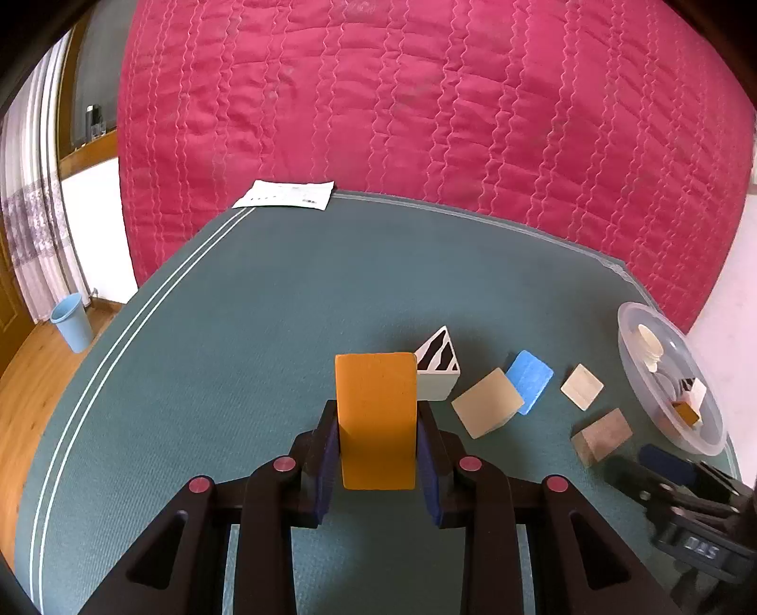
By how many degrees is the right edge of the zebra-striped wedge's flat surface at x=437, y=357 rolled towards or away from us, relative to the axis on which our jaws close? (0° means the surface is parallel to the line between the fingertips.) away by 5°
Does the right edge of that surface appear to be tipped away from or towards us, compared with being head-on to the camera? away
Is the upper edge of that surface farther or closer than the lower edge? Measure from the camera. farther
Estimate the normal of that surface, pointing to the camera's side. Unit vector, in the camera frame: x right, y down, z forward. (0.09, -0.77, -0.64)
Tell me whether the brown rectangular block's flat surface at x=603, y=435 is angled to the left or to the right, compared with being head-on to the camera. right
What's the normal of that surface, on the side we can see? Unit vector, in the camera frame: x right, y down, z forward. (0.12, -0.72, -0.69)
